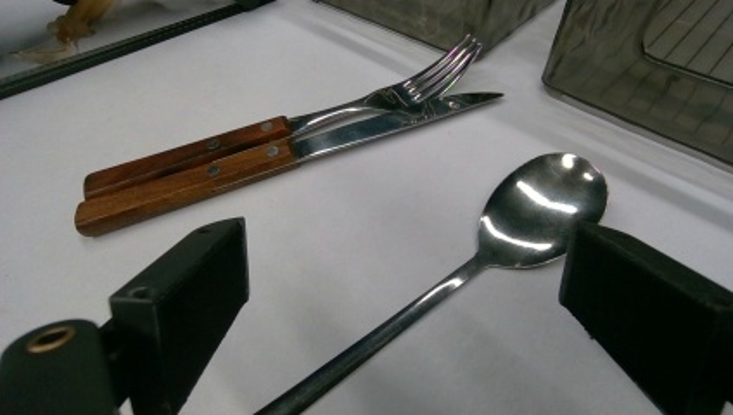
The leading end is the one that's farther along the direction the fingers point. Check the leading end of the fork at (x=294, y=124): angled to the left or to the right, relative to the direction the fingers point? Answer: Right.
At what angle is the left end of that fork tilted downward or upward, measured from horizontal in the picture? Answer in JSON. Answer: {"direction": "down", "degrees": 16}
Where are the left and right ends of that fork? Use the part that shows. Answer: (x=80, y=188) and (x=486, y=69)
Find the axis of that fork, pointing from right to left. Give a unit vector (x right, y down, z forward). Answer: [-0.93, 0.32, -0.19]
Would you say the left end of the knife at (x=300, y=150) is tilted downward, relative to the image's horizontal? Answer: Yes.
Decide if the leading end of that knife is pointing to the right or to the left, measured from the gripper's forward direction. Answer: Right.
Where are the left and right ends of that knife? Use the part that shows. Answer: (x=73, y=221) and (x=500, y=89)
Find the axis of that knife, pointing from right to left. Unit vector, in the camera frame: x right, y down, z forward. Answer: [-0.93, 0.32, -0.17]
